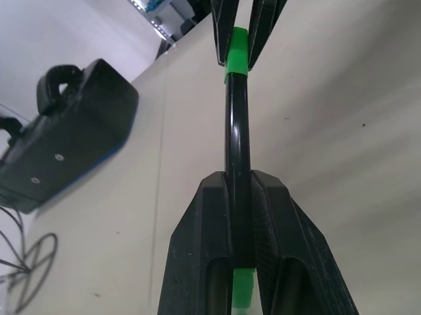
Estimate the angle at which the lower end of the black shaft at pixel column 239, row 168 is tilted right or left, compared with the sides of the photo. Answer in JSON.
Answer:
{"direction": "right", "degrees": 4}
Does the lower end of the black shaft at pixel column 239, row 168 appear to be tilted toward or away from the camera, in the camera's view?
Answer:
toward
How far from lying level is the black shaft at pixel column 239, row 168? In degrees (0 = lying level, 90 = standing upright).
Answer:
8 degrees
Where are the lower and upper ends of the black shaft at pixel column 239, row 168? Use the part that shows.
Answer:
column 245, row 267 and column 232, row 73
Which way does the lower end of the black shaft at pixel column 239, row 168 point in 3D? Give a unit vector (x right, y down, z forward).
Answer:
x=0.00, y=0.85, z=-0.53
